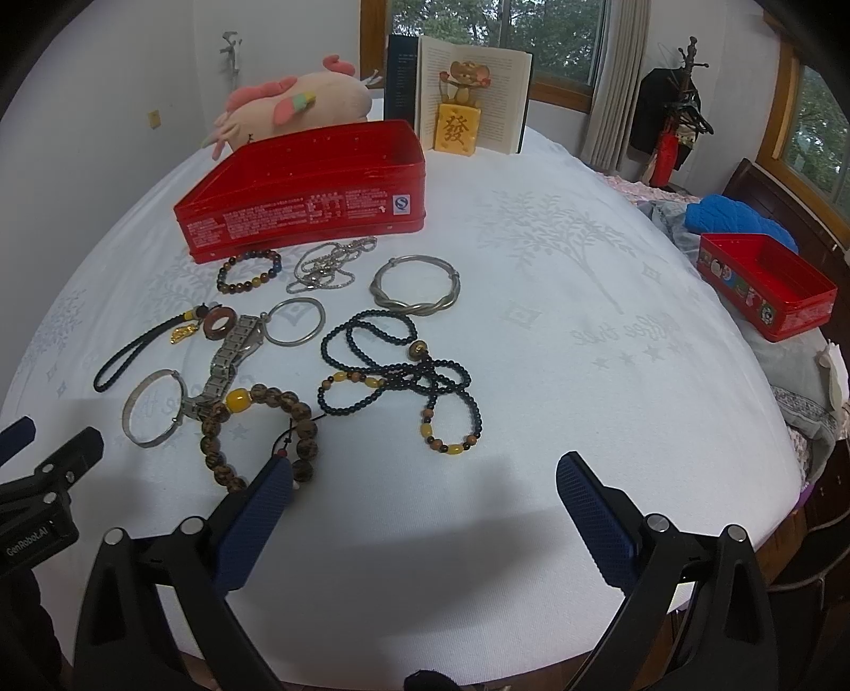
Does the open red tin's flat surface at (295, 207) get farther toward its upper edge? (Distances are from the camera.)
No.
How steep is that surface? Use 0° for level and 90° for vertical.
89°.
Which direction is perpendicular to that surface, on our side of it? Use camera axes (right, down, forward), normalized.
x=0.13, y=0.75, z=-0.65
